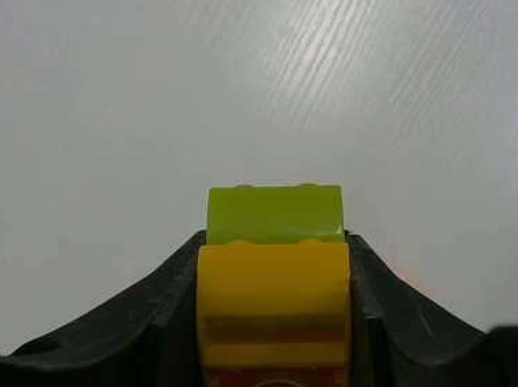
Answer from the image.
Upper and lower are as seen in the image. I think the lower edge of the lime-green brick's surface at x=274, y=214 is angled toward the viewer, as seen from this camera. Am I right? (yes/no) yes
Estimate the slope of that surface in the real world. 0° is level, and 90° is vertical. 36°
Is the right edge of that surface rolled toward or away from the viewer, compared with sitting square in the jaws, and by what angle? away from the viewer by 1°
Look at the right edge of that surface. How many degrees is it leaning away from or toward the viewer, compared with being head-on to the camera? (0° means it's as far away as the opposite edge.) toward the viewer by 2°
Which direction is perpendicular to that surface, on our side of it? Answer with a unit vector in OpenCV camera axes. [-0.06, -0.50, -0.87]
